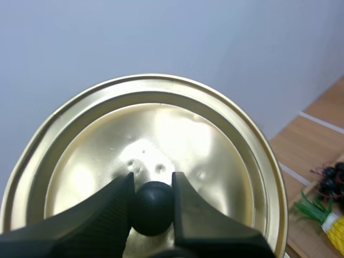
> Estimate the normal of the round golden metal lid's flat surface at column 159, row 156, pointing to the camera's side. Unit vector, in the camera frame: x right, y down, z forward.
(0.02, -0.22, -0.97)
